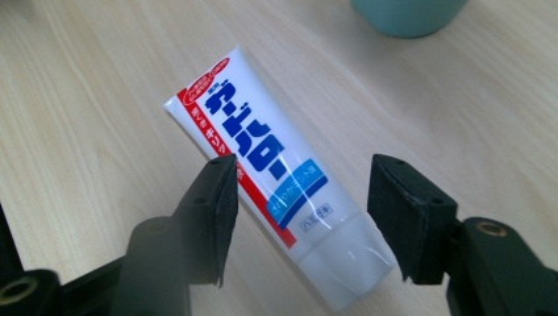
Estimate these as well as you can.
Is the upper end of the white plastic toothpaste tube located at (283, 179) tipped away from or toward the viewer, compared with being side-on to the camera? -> away
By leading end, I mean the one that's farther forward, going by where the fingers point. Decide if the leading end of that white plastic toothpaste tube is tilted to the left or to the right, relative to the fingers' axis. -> left
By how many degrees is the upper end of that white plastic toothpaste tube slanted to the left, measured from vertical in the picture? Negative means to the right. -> 38
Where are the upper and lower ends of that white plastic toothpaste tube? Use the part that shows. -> (202, 74) and (370, 290)
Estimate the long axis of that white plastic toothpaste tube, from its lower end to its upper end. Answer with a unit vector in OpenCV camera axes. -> x=-0.56, y=-0.70, z=0.43
